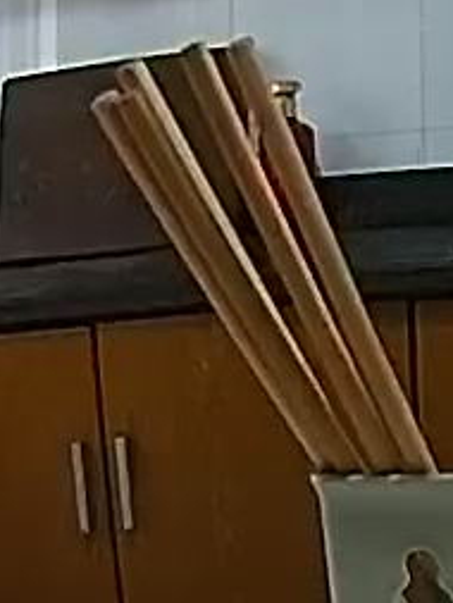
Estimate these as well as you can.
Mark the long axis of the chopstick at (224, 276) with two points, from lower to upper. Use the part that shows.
(342, 475) and (111, 76)
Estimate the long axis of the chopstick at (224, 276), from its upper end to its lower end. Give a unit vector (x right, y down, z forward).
(0.51, 0.83, 0.22)
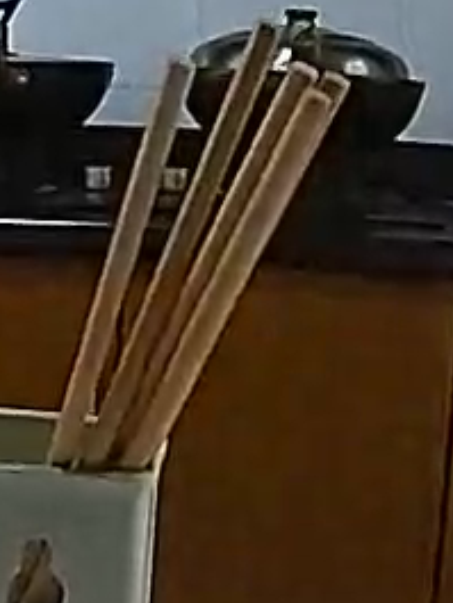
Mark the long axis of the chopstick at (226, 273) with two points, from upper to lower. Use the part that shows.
(323, 70) and (129, 478)
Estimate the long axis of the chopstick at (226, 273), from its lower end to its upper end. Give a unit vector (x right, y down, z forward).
(0.39, -0.80, -0.45)
